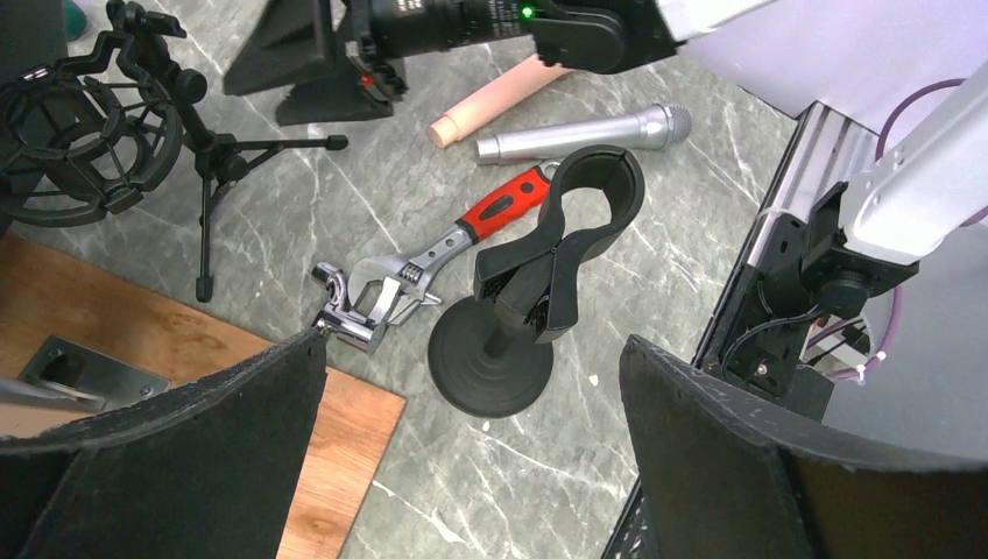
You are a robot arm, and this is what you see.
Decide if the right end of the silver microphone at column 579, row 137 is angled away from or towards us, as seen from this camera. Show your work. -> Ends: right column 691, row 120; left column 476, row 154
Axis, left to right (right, down, forward): (0.96, -0.20, 0.18)
Result: away from us
